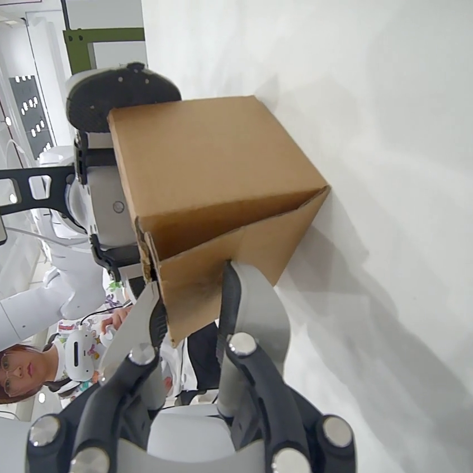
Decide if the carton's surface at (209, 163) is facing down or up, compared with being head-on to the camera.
Up.
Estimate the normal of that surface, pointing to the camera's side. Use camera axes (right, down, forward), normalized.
x=0.12, y=-0.64, z=-0.76
